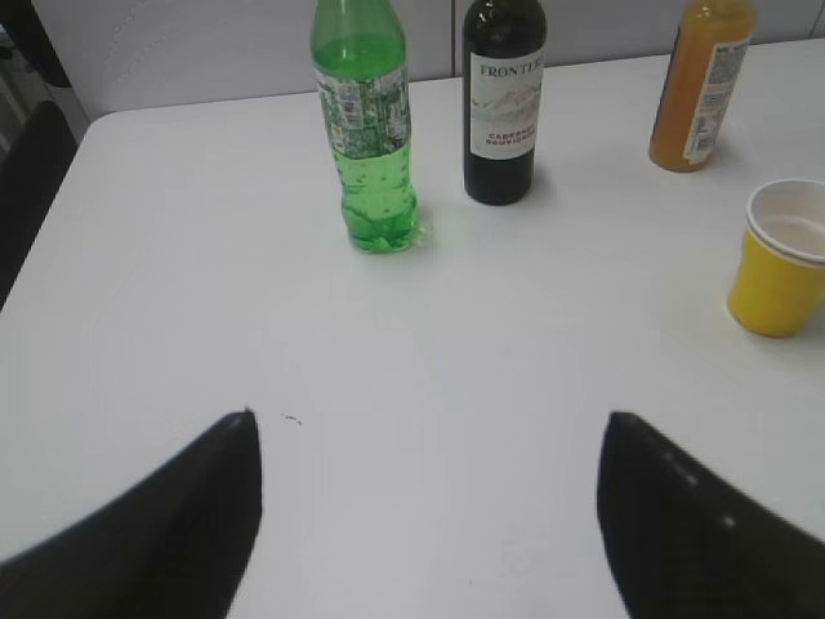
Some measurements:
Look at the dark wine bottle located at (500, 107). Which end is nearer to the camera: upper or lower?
Upper.
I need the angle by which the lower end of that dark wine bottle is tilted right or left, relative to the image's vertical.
2 degrees left.
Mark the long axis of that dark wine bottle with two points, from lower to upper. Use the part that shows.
(497, 204) and (503, 0)
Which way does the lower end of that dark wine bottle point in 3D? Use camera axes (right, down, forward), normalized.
(0.08, 0.60, 0.79)
